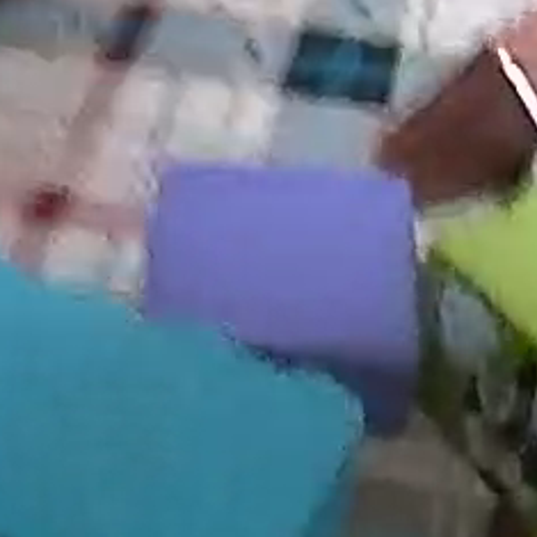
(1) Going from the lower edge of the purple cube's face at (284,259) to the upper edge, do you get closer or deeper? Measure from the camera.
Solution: Deeper.
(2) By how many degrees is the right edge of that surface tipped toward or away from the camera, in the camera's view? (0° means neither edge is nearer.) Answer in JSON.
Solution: {"direction": "away", "degrees": 5}
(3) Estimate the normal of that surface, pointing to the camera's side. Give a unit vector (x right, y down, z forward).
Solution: [0.05, -0.71, -0.70]
